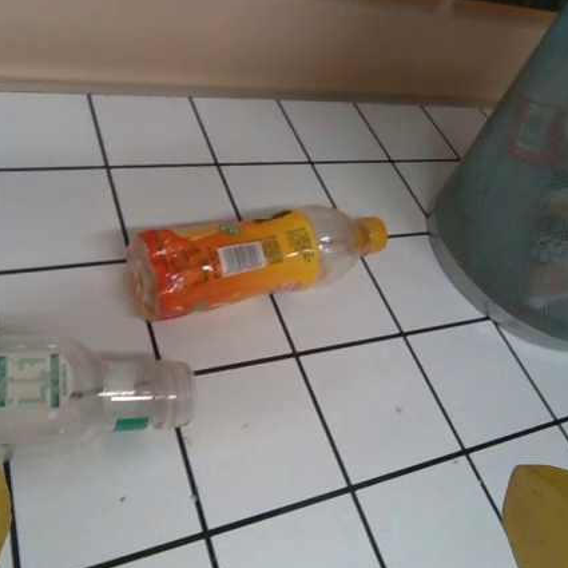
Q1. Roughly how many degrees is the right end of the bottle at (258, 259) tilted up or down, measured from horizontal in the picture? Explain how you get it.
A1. Ends: right (387, 233); left (131, 285)
Result: 12 degrees up

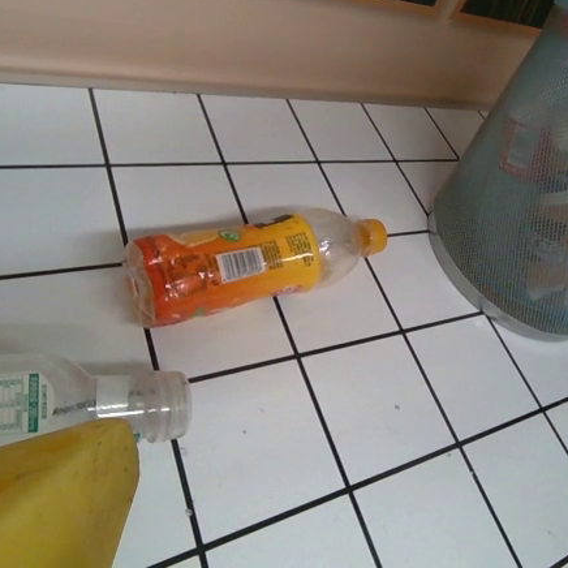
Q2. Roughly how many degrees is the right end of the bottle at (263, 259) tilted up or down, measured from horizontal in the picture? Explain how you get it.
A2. Ends: right (385, 230); left (132, 292)
Result: 14 degrees up

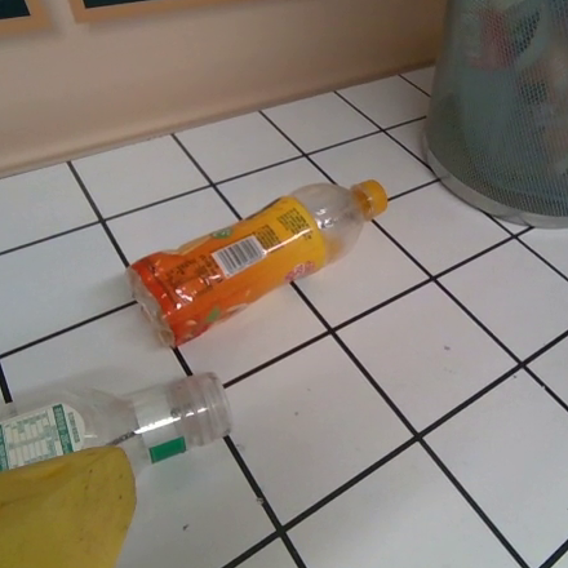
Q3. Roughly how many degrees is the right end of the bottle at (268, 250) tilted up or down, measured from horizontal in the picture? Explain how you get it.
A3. Ends: right (382, 188); left (146, 317)
Result: 29 degrees up

